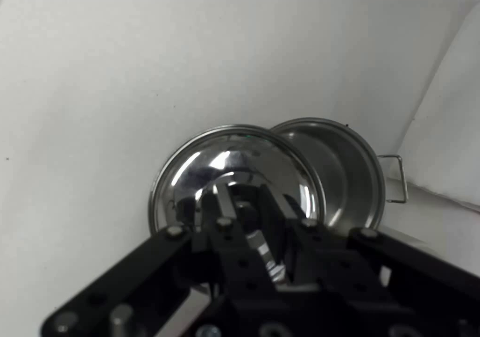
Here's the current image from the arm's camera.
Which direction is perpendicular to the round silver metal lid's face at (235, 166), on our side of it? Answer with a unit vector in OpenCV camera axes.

[0.12, -0.02, -0.99]

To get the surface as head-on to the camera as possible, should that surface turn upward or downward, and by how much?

turn it 2 degrees down

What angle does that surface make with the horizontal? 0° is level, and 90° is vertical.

6 degrees

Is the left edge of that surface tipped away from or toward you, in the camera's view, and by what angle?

6 degrees toward

